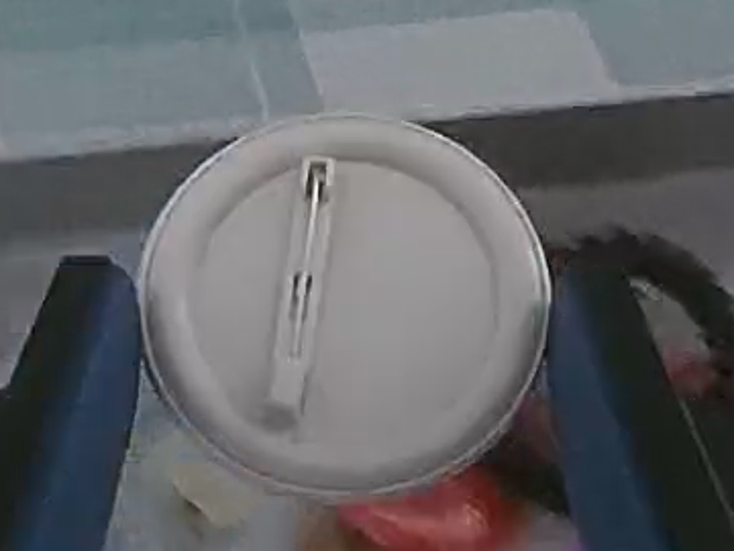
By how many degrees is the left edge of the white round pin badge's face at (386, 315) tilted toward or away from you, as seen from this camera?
1 degree toward me
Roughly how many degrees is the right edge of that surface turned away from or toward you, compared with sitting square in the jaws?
2 degrees toward me
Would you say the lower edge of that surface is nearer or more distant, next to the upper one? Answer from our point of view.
Nearer
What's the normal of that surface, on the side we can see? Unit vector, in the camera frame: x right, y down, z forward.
x=0.00, y=-0.31, z=-0.95
